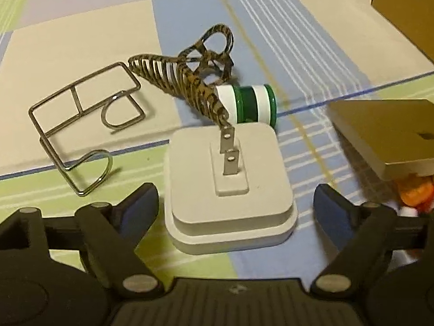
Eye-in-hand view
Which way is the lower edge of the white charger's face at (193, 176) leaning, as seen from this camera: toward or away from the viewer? Toward
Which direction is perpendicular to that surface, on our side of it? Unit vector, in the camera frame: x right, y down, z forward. x=-0.01, y=-0.55, z=-0.84
